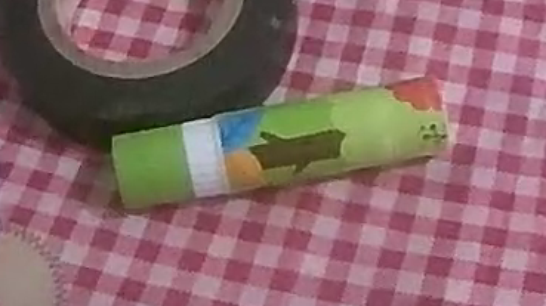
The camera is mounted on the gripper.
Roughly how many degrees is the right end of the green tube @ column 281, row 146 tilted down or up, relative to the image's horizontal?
Up by 10°.
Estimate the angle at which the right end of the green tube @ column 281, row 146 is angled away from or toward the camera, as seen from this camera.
Away by 3°.
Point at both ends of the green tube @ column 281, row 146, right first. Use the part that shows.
column 446, row 114 and column 115, row 174
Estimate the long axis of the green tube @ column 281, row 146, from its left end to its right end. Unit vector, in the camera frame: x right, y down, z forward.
x=0.98, y=-0.18, z=0.05
